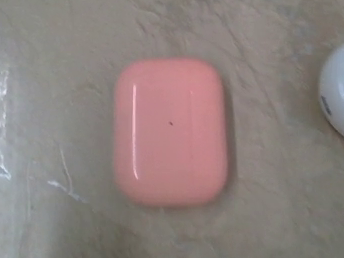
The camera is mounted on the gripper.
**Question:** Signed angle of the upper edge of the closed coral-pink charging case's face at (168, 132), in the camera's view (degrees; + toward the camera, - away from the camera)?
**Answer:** -9

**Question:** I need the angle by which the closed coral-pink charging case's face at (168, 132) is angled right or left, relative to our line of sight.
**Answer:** Right by 5°

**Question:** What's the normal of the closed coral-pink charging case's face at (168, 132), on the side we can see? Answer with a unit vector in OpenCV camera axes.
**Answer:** x=0.09, y=-0.16, z=-0.98

